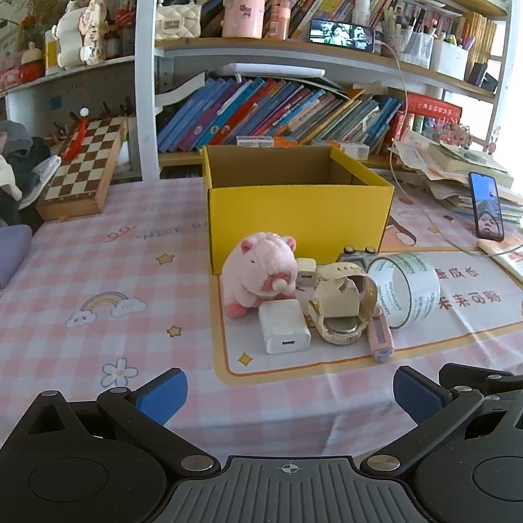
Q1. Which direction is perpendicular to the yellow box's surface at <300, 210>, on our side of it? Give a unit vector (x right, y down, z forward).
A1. [0.20, 0.56, -0.80]

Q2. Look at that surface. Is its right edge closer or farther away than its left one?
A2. Farther away

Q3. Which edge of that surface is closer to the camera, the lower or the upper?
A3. The upper edge

